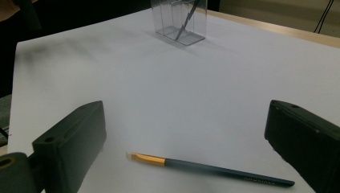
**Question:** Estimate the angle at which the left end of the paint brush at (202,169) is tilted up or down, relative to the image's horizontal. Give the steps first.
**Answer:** Ends: left (126,155); right (294,185)
Result: 10 deg up.

